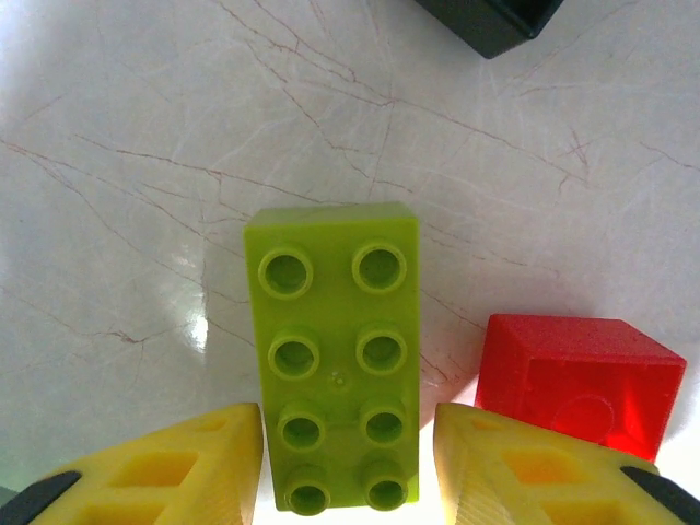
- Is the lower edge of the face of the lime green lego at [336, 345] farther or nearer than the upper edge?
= farther
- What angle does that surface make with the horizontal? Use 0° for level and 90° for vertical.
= 1 degree
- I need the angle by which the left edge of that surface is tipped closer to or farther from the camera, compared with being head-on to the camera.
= closer to the camera by 1 degree
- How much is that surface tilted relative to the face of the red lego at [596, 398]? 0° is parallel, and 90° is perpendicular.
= 1 degree
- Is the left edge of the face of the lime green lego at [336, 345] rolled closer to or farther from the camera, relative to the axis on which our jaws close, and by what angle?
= closer to the camera by 2 degrees
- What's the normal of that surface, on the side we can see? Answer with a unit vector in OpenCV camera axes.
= x=0.05, y=0.26, z=-0.96
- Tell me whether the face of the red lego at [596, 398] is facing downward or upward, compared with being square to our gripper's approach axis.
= upward
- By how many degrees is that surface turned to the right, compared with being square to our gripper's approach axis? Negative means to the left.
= 1
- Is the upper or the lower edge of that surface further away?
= the lower edge
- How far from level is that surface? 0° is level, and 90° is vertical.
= 1 degree
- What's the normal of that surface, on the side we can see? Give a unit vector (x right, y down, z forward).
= x=0.03, y=0.26, z=-0.97
